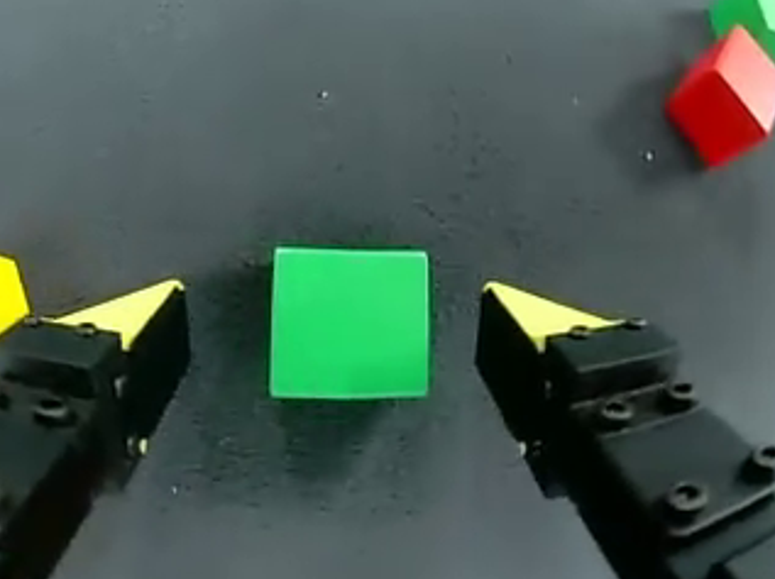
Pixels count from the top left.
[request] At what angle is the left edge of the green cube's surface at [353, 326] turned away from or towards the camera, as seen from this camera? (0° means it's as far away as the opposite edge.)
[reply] 7 deg towards the camera
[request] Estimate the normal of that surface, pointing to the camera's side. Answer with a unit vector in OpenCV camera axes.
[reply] [0.18, -0.09, -0.98]
